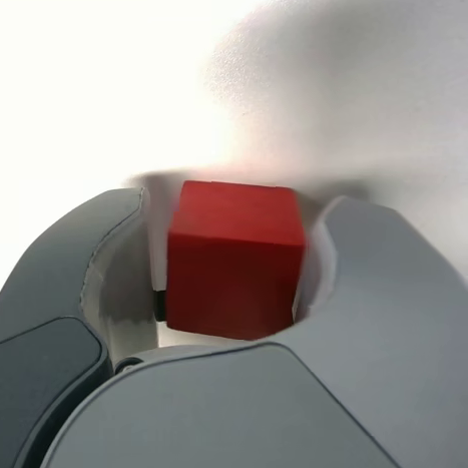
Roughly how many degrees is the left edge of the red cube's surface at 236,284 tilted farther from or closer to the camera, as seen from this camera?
Farther by 3 deg.
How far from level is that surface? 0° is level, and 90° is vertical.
6 deg.
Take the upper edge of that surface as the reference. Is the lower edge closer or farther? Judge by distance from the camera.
Farther.
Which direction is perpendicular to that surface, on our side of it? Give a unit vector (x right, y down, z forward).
x=-0.04, y=0.41, z=-0.91
